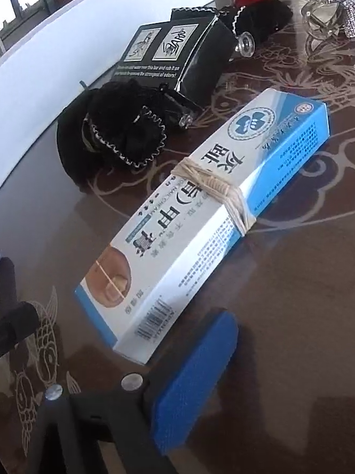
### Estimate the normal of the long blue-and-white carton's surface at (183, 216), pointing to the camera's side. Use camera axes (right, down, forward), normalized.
(-0.48, -0.53, -0.70)

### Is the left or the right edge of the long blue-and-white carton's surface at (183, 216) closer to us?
The right edge.

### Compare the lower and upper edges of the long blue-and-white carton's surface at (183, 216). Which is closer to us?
The lower edge.

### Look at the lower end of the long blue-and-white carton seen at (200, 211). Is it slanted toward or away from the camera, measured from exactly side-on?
Toward the camera.

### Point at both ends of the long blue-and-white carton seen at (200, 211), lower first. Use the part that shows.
(101, 341) and (317, 95)

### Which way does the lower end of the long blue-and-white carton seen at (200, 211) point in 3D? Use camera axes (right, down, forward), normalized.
(-0.67, 0.74, -0.10)

